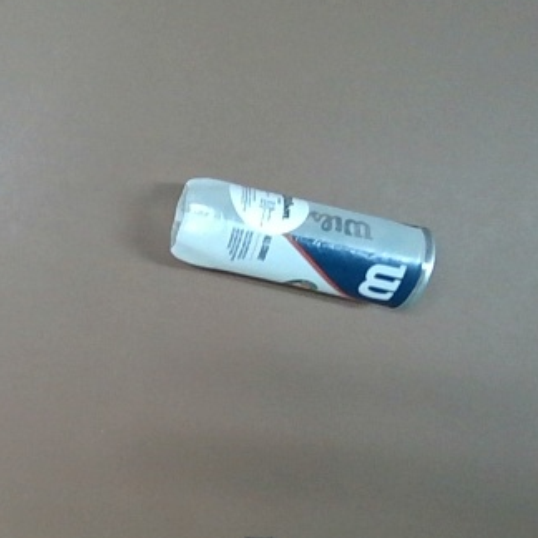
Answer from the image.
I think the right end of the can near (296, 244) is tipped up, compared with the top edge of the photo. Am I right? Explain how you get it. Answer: Ends: right (428, 280); left (176, 211)
Result: no
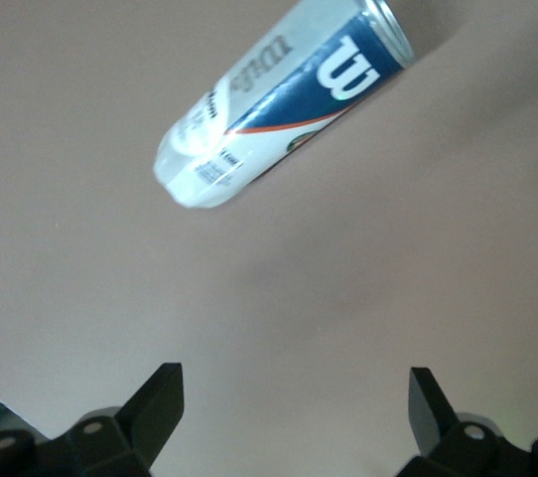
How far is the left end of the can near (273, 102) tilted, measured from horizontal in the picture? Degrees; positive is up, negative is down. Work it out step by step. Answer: Ends: left (167, 191); right (389, 5)
Result: -40
